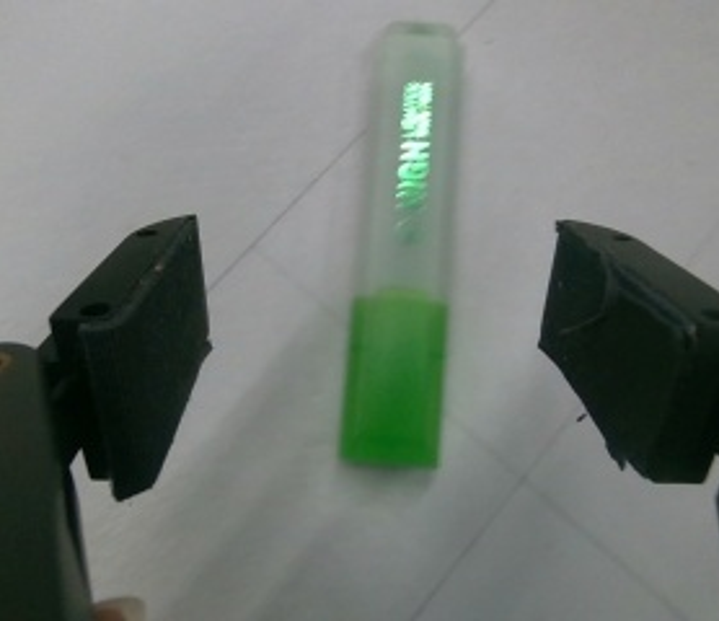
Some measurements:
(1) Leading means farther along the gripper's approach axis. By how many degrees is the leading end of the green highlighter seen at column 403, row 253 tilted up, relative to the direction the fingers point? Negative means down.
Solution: 53
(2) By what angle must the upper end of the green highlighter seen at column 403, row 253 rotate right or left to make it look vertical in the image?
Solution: Turn it 5° left
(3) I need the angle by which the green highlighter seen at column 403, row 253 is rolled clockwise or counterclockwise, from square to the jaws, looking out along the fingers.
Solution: 8° clockwise
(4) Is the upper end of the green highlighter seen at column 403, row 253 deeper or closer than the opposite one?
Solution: Deeper
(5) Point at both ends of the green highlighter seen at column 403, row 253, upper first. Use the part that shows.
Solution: column 421, row 22 and column 385, row 467
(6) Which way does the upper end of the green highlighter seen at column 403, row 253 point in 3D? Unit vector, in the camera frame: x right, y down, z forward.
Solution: x=0.10, y=-0.94, z=0.33
